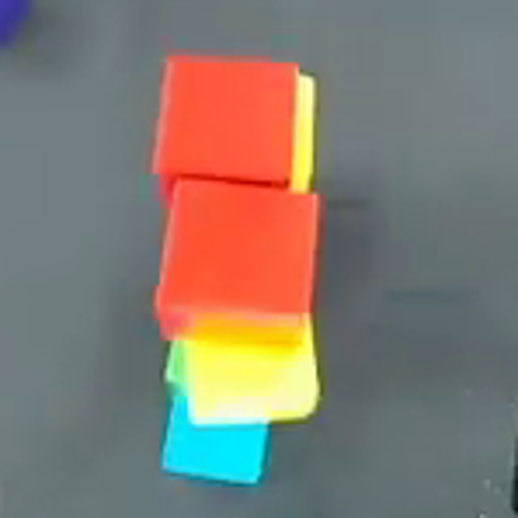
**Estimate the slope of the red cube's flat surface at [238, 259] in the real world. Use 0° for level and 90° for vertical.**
1°.

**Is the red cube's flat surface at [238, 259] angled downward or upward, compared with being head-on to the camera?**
Up.

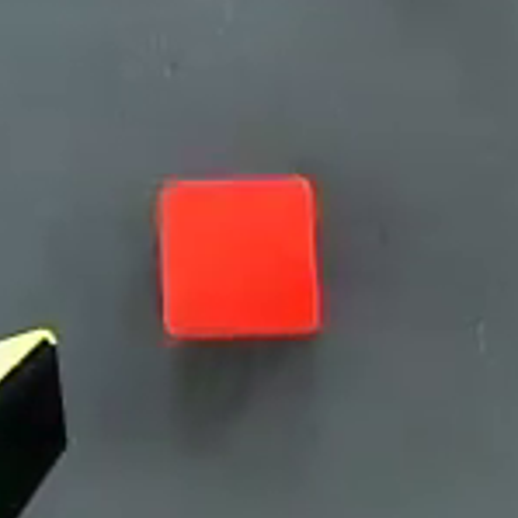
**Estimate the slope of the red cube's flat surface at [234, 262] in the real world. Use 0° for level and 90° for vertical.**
0°.

